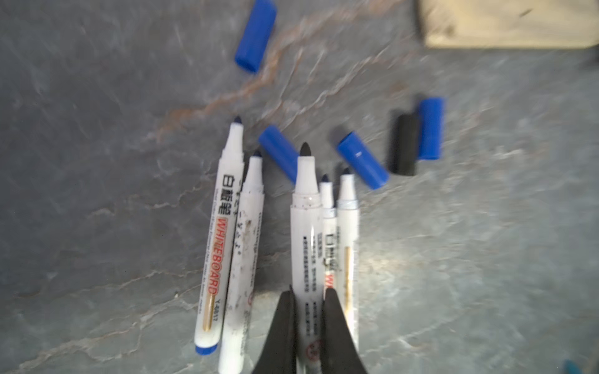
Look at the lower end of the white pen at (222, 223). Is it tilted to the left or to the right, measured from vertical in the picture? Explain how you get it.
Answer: Ends: lower (204, 354); upper (237, 116)
Result: Left.
